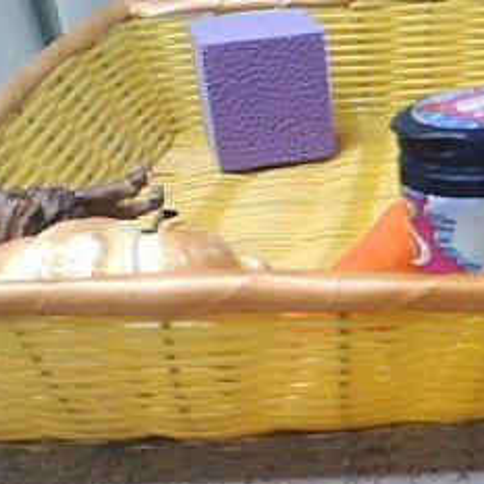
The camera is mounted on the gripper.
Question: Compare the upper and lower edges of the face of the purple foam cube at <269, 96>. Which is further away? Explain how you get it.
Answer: Normal (right, down, forward): x=0.16, y=0.36, z=-0.92
Result: the lower edge

